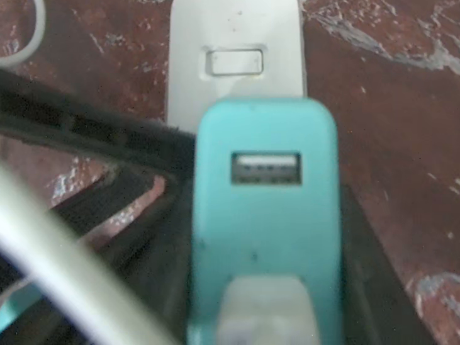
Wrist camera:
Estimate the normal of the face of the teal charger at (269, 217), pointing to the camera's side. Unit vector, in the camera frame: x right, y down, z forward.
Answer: x=-0.06, y=0.14, z=-0.99
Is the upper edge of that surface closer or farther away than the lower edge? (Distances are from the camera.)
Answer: closer
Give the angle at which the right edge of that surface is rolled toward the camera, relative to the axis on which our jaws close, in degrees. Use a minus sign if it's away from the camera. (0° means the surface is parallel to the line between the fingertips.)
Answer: 0
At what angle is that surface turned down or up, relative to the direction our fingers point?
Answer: up by 44°
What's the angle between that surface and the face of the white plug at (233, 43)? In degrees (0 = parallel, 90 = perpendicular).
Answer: 6°
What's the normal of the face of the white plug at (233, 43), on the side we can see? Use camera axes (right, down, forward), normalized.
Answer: x=-0.16, y=0.15, z=-0.98
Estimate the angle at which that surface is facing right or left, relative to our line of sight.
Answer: left by 9°
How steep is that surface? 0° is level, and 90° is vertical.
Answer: 5°
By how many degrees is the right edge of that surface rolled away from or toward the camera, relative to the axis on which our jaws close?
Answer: toward the camera by 5°
